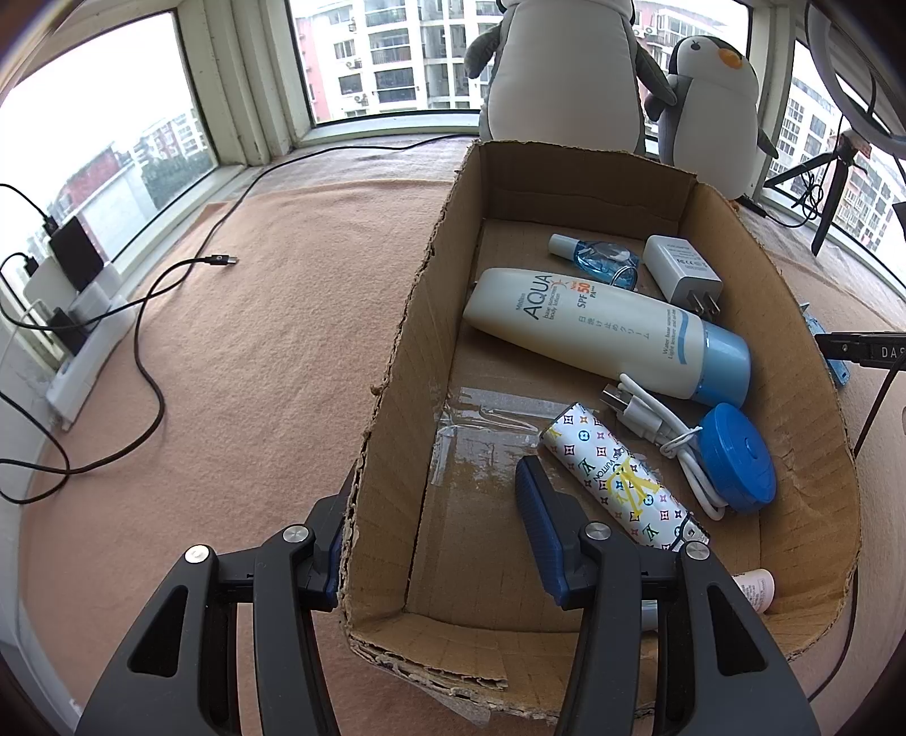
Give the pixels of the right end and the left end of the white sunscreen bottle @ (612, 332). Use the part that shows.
(750, 381) and (467, 294)
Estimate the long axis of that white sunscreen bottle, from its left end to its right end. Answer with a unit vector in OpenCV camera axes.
[0.91, 0.28, -0.32]
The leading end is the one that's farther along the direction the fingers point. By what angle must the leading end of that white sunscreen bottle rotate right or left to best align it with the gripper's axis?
turn it right by 66°
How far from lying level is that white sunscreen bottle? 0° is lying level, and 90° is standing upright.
3°
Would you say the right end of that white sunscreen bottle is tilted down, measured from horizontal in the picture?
yes
